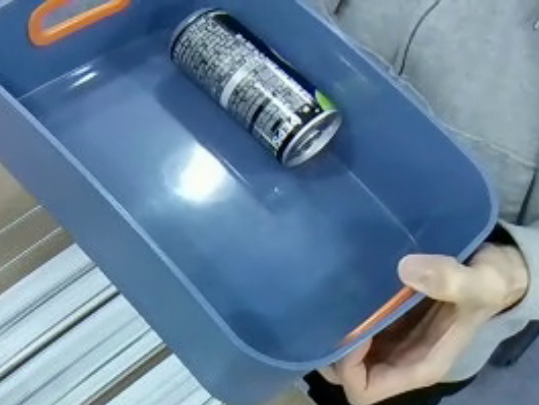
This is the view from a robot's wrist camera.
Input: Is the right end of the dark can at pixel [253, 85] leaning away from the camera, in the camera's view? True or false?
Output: false
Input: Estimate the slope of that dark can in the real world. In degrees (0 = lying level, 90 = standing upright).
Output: 3°
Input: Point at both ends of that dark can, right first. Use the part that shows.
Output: [319, 152] and [185, 21]
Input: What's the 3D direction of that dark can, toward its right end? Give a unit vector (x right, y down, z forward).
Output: (0.62, 0.72, -0.31)
